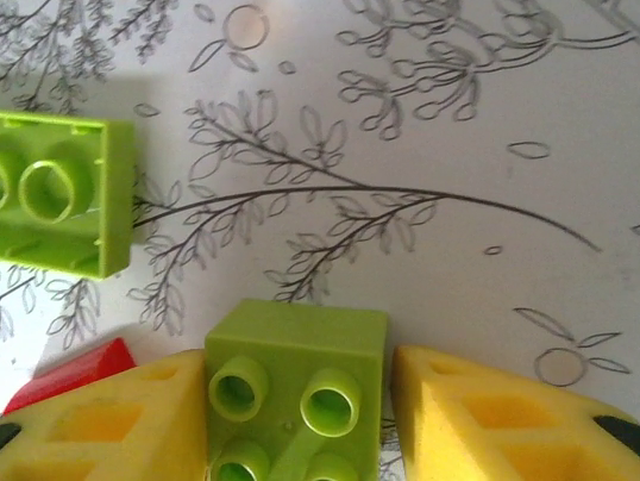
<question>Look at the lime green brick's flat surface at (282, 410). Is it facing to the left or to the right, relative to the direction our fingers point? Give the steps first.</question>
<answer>Normal (right, down, forward): x=-0.16, y=0.24, z=-0.96
Fingers: x=-0.05, y=-0.51, z=0.86
Result: left</answer>
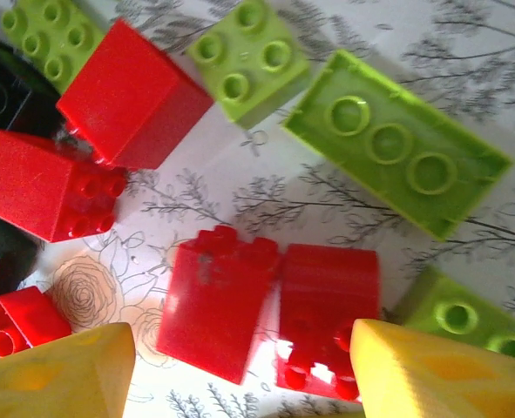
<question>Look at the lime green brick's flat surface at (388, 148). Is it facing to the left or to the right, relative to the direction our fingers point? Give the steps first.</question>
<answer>Normal (right, down, forward): x=-0.19, y=-0.02, z=-0.98
Fingers: x=-0.06, y=-0.42, z=0.90
Result: left</answer>
